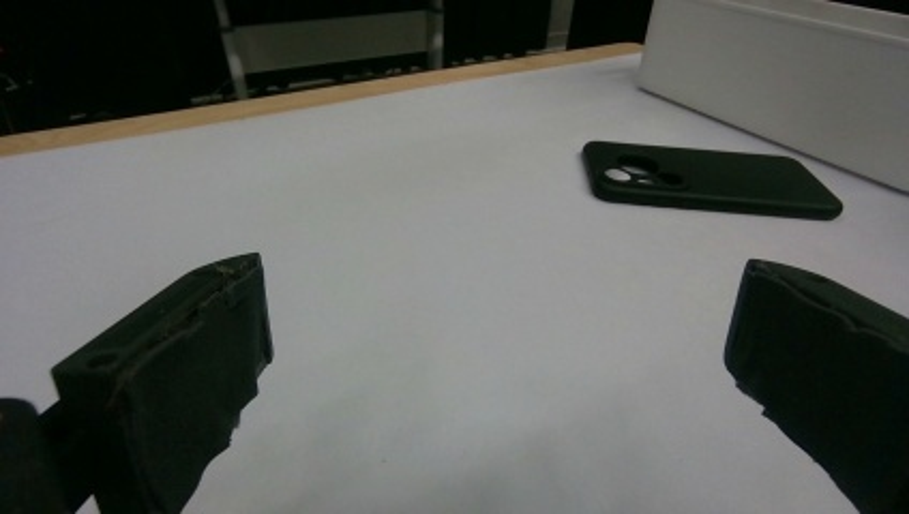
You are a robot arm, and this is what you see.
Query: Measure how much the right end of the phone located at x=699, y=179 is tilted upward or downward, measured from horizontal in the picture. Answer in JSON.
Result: {"direction": "down", "degrees": 6}
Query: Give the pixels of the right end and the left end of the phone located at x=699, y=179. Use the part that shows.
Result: x=846, y=194 and x=580, y=168
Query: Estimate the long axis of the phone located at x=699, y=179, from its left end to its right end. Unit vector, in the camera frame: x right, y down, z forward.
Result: [0.99, 0.11, -0.05]
